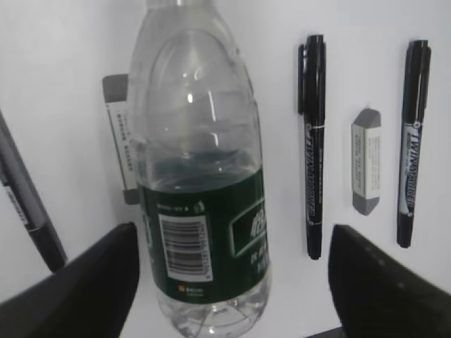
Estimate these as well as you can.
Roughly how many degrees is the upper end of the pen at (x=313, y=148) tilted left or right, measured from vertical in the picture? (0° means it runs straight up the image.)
1 degree left
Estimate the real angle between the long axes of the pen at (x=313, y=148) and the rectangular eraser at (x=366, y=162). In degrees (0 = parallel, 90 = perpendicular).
2 degrees
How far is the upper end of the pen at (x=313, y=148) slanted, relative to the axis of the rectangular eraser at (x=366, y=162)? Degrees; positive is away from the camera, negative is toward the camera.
-1
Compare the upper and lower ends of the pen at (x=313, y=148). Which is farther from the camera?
lower
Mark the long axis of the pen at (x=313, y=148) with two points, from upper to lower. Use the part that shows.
(x=312, y=35) and (x=314, y=259)
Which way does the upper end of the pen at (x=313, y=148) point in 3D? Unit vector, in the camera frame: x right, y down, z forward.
[-0.09, -0.93, -0.36]
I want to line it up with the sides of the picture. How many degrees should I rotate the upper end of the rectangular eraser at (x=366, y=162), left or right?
0 degrees
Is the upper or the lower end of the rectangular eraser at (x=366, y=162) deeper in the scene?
lower
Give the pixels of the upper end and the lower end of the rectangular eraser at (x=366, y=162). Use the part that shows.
(x=366, y=109) and (x=366, y=215)
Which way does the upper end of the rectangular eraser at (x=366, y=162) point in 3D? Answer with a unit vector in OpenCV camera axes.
[-0.13, -0.93, -0.34]
